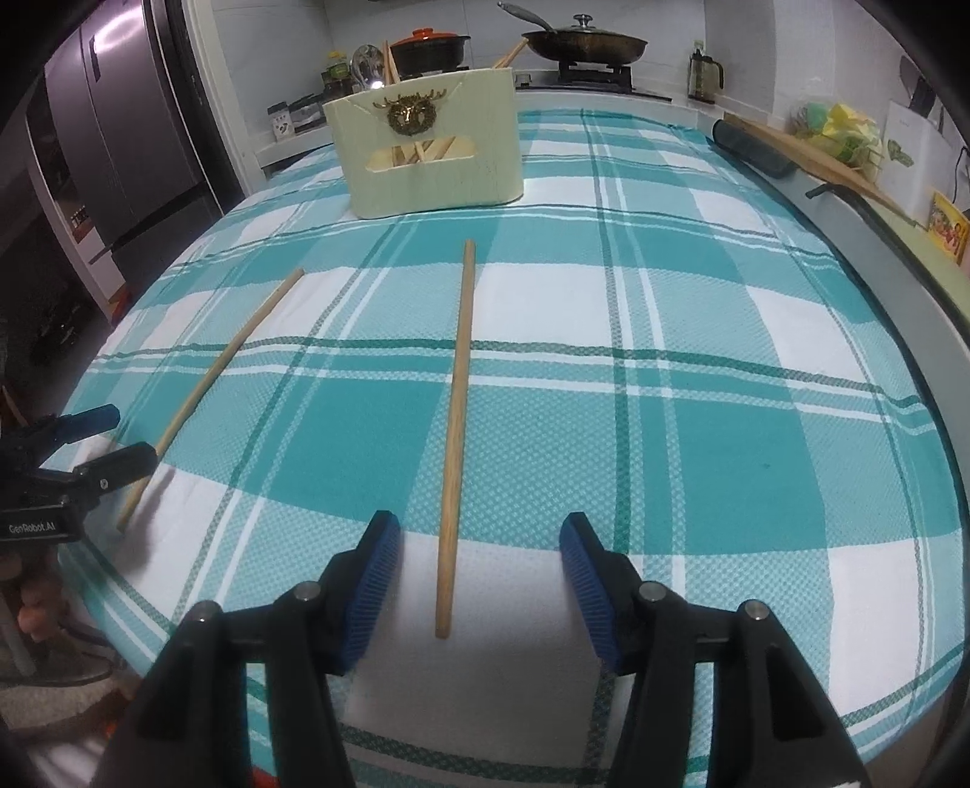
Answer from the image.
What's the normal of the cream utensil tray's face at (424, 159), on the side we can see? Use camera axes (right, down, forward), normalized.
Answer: (-0.08, 0.78, -0.62)
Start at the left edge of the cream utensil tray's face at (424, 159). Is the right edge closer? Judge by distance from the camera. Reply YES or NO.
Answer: YES
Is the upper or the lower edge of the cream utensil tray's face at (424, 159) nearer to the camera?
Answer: the upper edge
